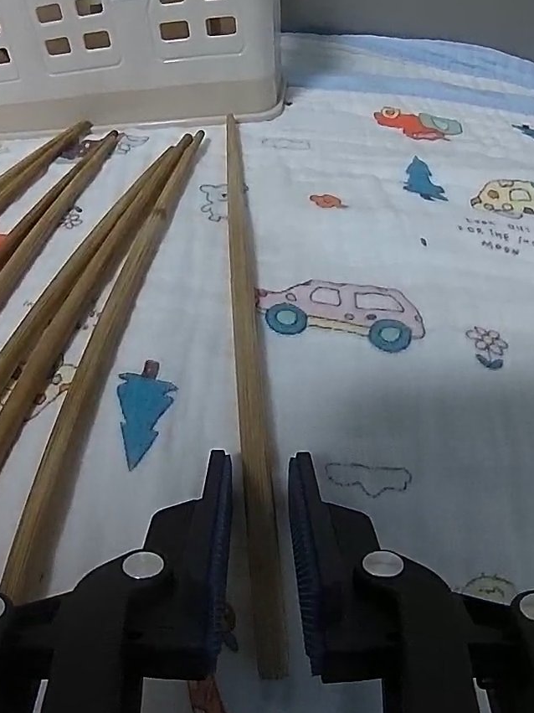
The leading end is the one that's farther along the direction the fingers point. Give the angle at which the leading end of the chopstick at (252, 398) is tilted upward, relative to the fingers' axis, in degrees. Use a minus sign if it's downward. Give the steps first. Ends: upper (231, 115); lower (273, 678)
Axis, lower to upper (right, down, forward): [-0.08, -0.80, 0.59]
Fingers: [-0.03, -0.29, 0.96]
Result: 37
